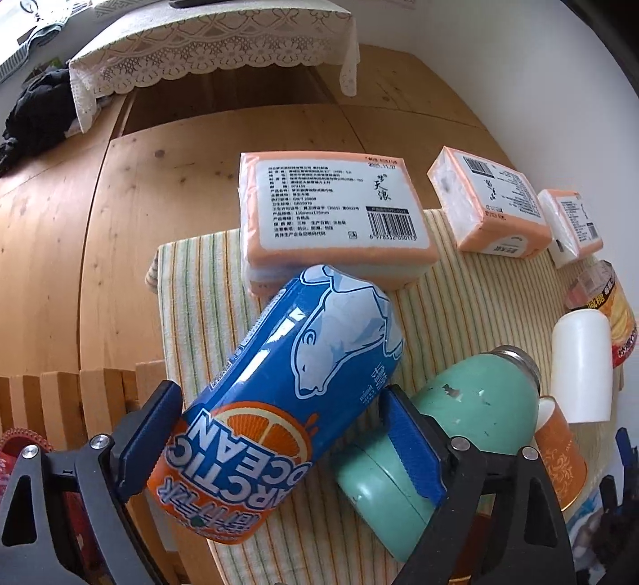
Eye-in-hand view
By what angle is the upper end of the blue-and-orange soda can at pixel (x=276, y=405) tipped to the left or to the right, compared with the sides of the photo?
Right by 37 deg.
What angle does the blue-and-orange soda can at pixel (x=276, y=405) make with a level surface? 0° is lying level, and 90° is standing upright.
0 deg.
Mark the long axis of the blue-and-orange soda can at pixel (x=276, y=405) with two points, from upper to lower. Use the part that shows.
(x=364, y=279) and (x=180, y=522)
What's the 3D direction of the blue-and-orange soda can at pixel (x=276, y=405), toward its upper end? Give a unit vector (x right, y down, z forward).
x=0.55, y=-0.75, z=0.36
